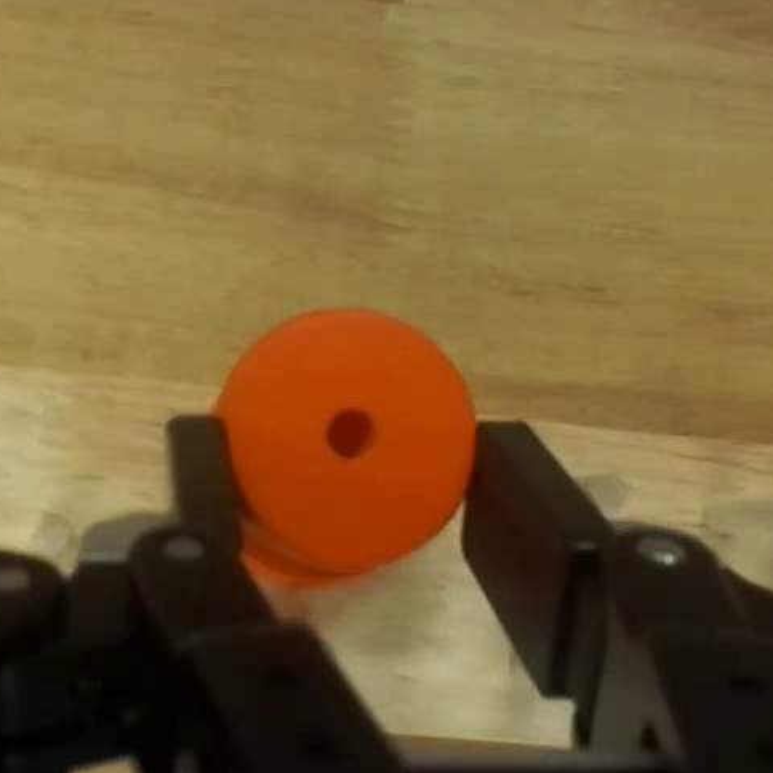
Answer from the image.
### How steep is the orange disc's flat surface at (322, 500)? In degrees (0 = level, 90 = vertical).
9°

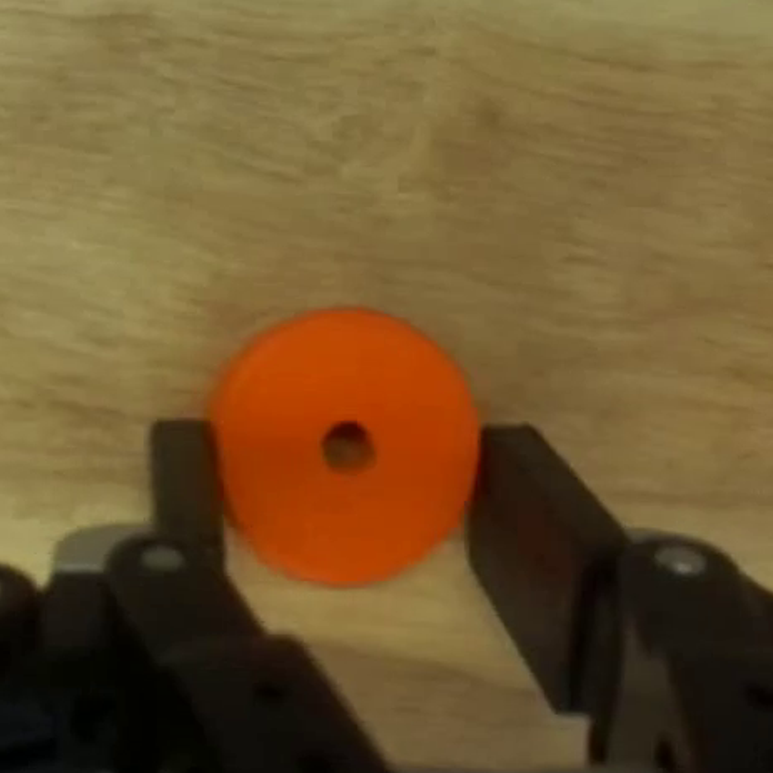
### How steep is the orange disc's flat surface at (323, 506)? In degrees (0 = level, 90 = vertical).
4°

